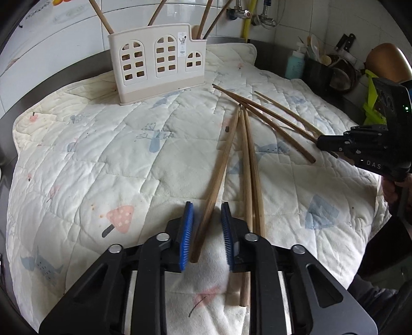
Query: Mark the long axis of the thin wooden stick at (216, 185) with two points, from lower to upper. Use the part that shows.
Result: (191, 262) and (238, 107)
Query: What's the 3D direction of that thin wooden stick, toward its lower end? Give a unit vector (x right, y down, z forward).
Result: x=-0.28, y=0.71, z=-0.65
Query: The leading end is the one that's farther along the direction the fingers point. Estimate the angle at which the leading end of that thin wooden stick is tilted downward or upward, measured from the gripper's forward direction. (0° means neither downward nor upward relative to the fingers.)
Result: up by 32 degrees
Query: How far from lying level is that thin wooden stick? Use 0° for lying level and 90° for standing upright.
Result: 1 degree
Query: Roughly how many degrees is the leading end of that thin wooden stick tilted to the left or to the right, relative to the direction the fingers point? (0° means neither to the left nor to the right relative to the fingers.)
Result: right by 19 degrees
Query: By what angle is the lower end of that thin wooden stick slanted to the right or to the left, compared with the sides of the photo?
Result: left by 17 degrees
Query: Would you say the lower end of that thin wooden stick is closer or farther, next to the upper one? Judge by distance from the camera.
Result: closer
